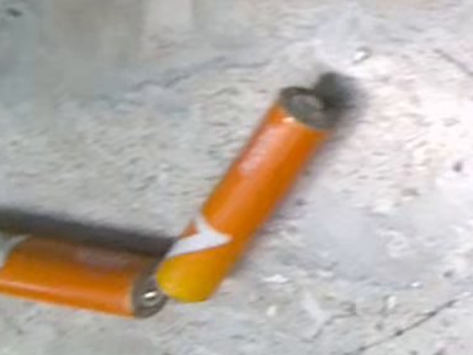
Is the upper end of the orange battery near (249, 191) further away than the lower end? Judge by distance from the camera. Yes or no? no
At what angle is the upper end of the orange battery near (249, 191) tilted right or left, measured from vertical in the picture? 34 deg right
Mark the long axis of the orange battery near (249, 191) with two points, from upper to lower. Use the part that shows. (316, 93) and (175, 299)
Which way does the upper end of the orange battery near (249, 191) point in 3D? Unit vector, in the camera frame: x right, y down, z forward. [0.41, -0.70, -0.59]
